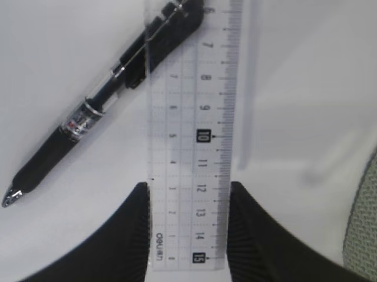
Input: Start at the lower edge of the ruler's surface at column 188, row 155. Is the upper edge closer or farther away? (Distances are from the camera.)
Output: Closer.
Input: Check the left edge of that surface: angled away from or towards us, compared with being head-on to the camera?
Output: Towards.
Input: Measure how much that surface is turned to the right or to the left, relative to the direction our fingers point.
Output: 9° right.
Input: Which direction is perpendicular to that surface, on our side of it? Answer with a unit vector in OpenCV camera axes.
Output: x=0.18, y=0.30, z=-0.94
